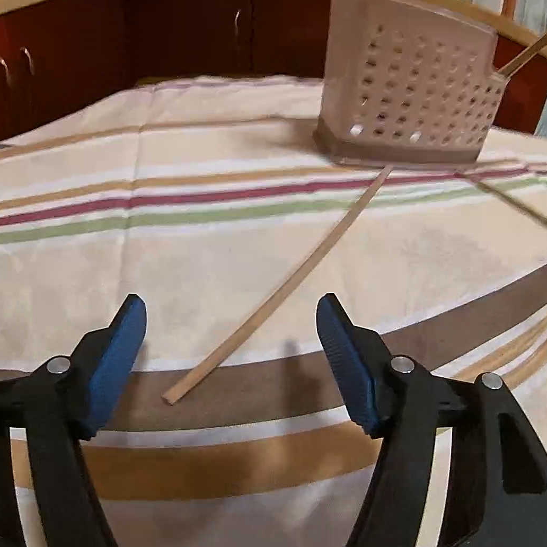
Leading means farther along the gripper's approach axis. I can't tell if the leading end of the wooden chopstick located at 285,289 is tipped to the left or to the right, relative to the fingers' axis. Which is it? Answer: right
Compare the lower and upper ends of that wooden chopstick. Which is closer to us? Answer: lower
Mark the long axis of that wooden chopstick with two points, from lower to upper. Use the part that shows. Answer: 167,402 and 392,166
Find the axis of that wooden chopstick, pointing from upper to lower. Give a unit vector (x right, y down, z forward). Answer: x=-0.60, y=0.59, z=-0.54
